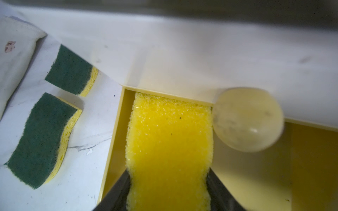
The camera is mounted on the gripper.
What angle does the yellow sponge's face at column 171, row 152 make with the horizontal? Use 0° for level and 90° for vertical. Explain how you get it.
Normal (right, down, forward): [-0.02, -0.43, -0.90]
Up: [-0.14, -0.18, -0.97]
Result: 16 degrees

